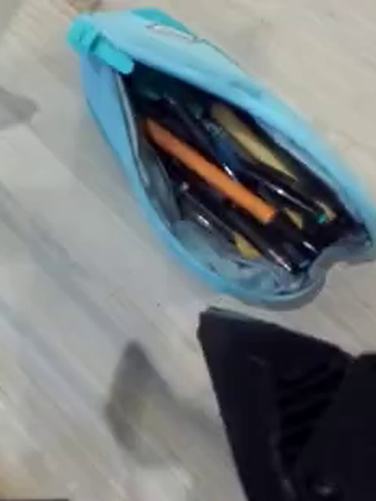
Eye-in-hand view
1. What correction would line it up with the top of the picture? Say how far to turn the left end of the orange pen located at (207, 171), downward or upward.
Turn it down by 37°.
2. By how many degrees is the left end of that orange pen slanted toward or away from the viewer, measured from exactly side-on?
Away by 18°.
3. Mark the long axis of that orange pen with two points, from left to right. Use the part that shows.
(143, 123) and (272, 220)
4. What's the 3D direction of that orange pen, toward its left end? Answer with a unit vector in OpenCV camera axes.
x=-0.74, y=-0.62, z=0.25
